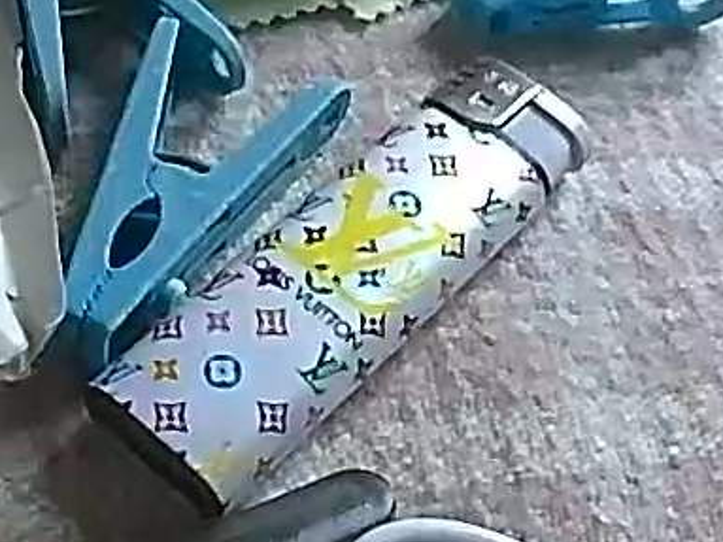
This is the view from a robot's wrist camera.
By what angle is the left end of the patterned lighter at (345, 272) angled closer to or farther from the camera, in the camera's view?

Closer to the camera by 32 degrees

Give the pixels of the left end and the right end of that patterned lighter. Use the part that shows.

(141, 464) and (550, 84)

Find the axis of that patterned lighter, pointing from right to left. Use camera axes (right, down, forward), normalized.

[-0.63, 0.59, -0.51]

